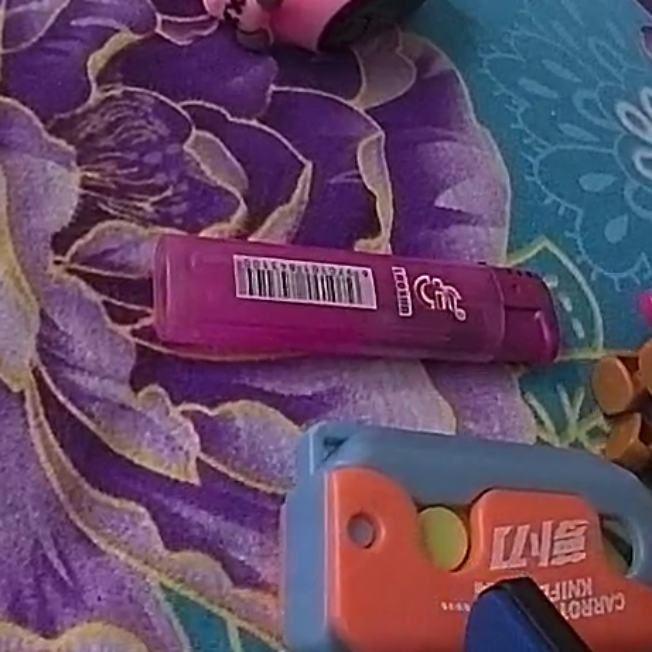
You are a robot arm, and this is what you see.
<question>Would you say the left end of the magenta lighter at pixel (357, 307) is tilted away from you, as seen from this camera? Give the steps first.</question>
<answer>Ends: left (152, 290); right (561, 325)
Axis, right to left (right, down, forward): (-0.92, -0.07, -0.38)
Result: no</answer>
